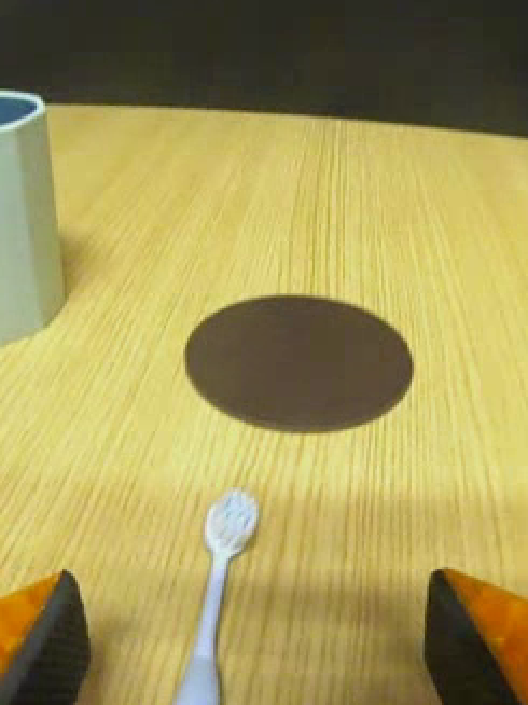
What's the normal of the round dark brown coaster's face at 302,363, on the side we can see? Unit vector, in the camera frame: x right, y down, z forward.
[0.03, -0.79, -0.61]

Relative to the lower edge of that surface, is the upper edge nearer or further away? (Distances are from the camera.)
further away

